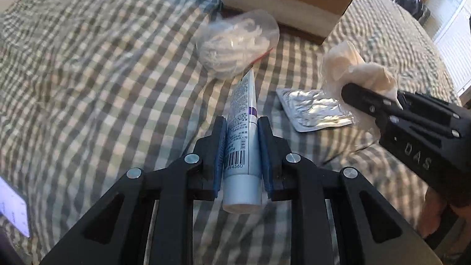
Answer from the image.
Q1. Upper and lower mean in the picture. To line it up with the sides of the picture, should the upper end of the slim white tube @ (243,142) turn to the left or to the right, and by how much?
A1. turn it left by 1 degree

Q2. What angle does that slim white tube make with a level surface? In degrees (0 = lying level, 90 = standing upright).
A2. 23 degrees

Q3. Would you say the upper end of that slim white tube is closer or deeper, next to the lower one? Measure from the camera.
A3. deeper

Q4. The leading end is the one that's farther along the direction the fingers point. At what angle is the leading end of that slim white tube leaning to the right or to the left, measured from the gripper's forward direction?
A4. right by 2 degrees

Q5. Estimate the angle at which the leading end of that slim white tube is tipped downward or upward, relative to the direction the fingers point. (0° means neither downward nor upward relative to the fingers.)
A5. up by 16 degrees

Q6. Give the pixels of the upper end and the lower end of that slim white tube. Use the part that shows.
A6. (244,69) and (241,214)

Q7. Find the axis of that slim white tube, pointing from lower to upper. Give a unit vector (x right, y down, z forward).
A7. x=0.04, y=-0.75, z=0.66

